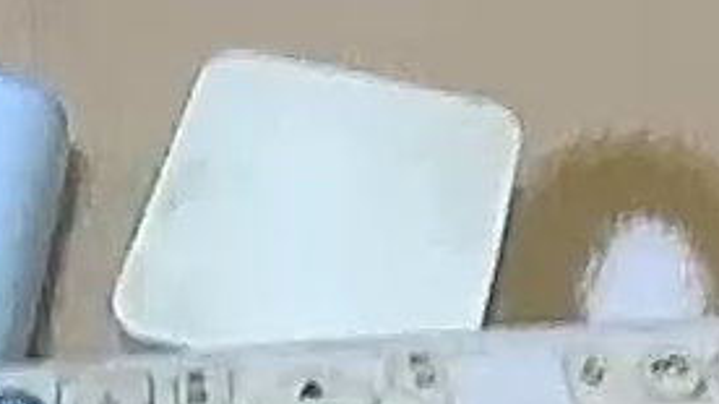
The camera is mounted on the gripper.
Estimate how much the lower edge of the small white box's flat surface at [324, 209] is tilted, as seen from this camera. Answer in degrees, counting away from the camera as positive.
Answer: -39
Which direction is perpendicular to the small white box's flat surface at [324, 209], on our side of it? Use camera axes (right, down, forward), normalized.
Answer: (0.05, -0.64, -0.77)
